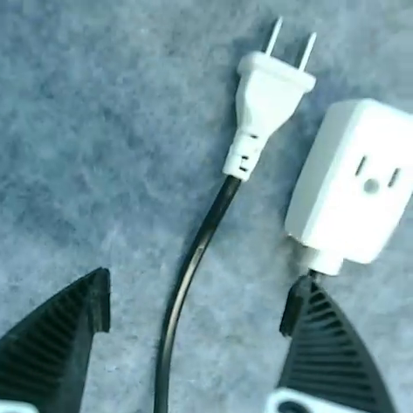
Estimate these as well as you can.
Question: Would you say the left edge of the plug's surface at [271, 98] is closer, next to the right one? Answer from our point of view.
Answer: yes

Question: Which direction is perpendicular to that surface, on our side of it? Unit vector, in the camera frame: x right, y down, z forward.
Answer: (0.22, 0.23, -0.95)

